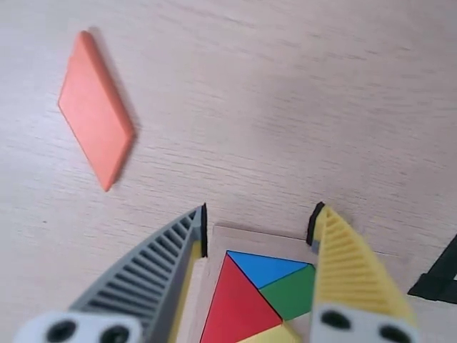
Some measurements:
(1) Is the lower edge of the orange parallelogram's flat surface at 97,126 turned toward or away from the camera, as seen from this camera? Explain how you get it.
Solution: Normal (right, down, forward): (-0.03, 0.46, -0.89)
Result: Away
